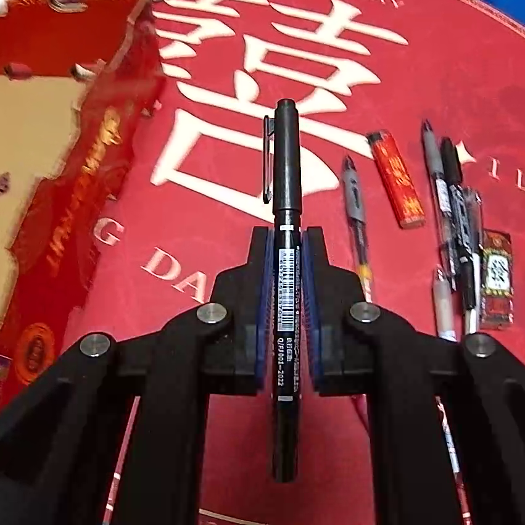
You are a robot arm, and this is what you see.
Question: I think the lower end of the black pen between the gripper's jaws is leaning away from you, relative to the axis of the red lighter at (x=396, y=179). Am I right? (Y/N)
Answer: Y

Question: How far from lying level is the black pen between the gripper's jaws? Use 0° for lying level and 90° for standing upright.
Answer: 12°

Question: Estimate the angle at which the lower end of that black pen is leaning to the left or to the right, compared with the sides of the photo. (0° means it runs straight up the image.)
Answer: 0°

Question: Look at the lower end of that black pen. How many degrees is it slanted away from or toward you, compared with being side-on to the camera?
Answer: toward by 6°

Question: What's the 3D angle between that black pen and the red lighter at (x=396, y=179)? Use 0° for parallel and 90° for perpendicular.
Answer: 15°

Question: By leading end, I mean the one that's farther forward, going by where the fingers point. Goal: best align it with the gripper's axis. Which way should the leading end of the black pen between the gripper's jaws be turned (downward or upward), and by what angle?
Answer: turn it down by 47°

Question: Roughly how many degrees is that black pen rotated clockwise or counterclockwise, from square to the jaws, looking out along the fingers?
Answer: 0°

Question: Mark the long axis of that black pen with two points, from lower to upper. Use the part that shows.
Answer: (x=288, y=482) and (x=286, y=99)

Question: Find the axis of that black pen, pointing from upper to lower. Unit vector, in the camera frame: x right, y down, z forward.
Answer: x=-0.02, y=0.99, z=-0.16

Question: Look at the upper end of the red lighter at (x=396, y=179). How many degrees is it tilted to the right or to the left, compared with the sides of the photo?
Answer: left by 22°

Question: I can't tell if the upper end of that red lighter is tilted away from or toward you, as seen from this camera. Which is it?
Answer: away

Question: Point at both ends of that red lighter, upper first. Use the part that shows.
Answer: (x=376, y=130) and (x=415, y=228)

